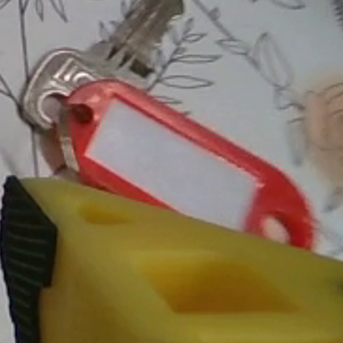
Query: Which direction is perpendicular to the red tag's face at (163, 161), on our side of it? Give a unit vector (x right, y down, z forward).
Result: [0.44, -0.25, -0.87]
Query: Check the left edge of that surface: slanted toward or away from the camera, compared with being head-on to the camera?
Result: toward
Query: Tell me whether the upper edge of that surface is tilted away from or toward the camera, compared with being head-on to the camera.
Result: away
